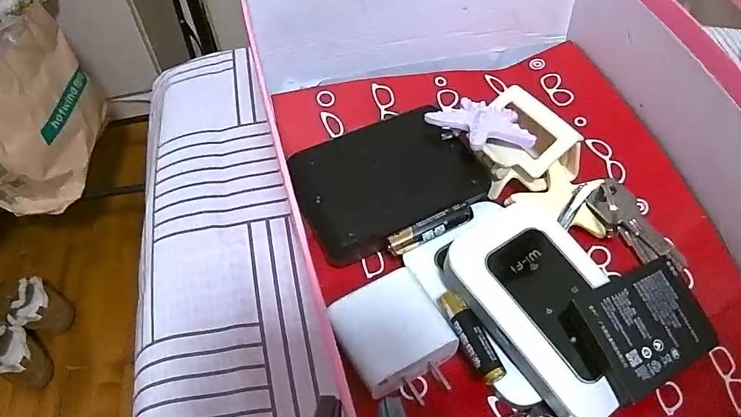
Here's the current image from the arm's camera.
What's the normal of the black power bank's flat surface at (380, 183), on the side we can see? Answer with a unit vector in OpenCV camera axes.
x=-0.04, y=-0.50, z=-0.87
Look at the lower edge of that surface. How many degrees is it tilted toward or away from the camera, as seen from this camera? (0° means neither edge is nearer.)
32 degrees toward the camera.
